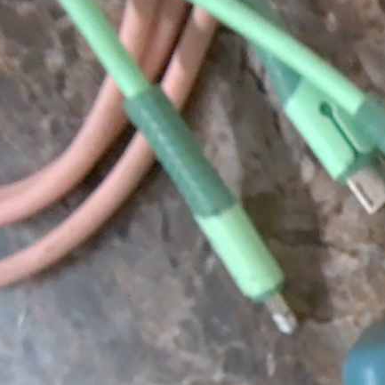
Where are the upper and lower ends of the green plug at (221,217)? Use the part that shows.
(140,91) and (294,331)
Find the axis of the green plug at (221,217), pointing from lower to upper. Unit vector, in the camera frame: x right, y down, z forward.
x=-0.52, y=-0.85, z=0.06
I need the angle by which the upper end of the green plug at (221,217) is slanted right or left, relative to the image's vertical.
33° left
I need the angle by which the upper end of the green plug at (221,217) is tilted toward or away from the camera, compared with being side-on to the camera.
1° away
